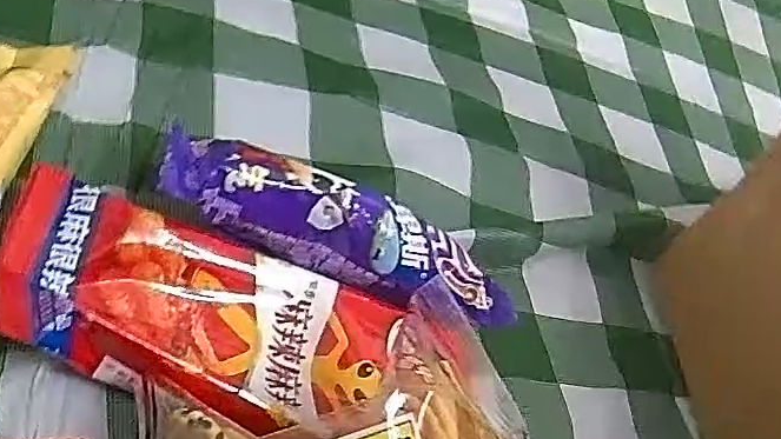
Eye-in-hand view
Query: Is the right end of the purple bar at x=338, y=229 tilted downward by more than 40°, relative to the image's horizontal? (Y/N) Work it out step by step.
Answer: Ends: right x=517, y=306; left x=156, y=160
Result: N
